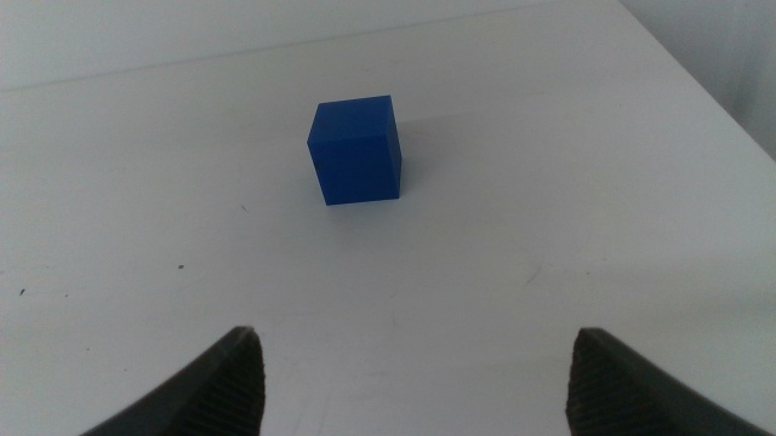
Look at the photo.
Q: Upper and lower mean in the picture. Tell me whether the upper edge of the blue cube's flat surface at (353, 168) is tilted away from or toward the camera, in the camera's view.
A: toward
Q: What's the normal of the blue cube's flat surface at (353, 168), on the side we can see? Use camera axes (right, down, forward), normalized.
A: [-0.02, 0.65, -0.76]
